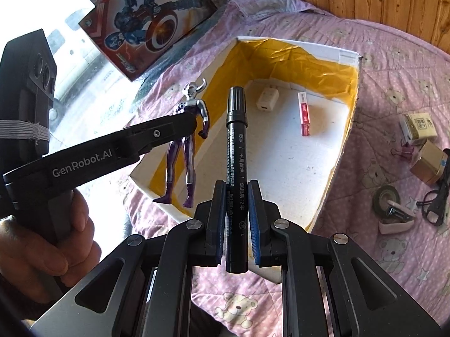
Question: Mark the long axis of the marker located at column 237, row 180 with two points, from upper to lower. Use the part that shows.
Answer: column 237, row 86 and column 237, row 273

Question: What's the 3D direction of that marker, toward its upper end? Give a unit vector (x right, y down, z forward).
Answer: x=0.02, y=-0.96, z=0.29

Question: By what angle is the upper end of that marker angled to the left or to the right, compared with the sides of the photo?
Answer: 0 deg

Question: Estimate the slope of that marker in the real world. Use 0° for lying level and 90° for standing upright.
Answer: 5 deg

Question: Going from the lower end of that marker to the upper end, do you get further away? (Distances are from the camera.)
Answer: Yep

